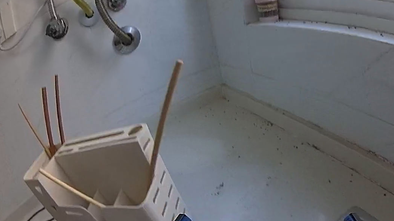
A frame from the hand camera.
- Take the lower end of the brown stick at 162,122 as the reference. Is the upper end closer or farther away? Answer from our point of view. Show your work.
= Ends: upper 180,60; lower 149,187
Axis, lower to upper (right, down, forward): (0.28, -0.93, -0.23)
Result: Closer
